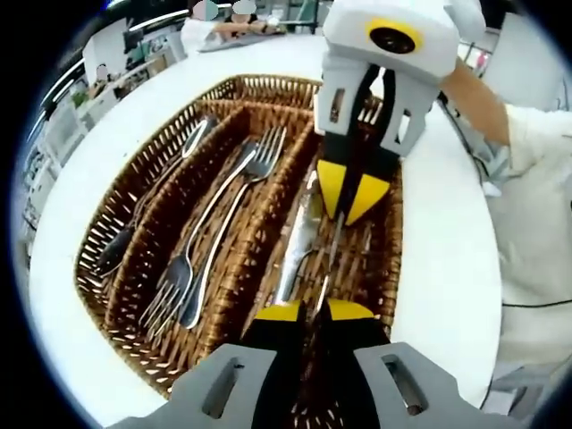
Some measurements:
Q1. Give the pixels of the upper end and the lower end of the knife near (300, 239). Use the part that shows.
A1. (321, 172) and (279, 305)

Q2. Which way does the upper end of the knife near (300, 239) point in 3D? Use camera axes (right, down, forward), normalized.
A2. x=0.32, y=-0.83, z=0.46

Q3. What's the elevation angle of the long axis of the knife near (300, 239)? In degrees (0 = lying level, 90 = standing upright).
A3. 0°

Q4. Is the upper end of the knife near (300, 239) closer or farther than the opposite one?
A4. farther

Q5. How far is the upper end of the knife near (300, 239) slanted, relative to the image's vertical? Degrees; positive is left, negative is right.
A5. -18

